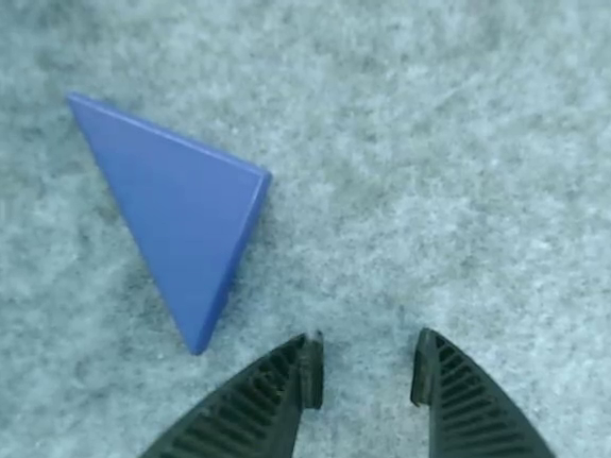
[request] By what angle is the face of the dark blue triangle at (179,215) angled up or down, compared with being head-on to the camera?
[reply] Down by 1°.
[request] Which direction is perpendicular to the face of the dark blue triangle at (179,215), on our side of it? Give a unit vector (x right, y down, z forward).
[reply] (-0.06, 0.05, -1.00)
